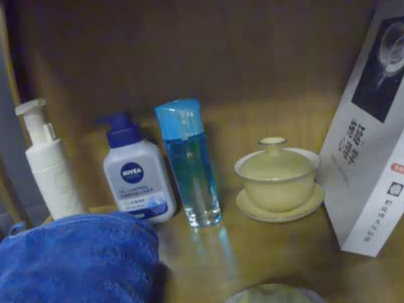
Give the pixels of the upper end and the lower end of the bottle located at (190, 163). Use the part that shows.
(175, 100) and (206, 226)
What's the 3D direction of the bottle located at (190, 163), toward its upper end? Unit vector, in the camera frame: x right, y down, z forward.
x=-0.18, y=-0.92, z=-0.34
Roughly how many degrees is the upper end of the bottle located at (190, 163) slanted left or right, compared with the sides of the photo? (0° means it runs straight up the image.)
left by 14°
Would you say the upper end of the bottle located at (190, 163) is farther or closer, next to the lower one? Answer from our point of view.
closer
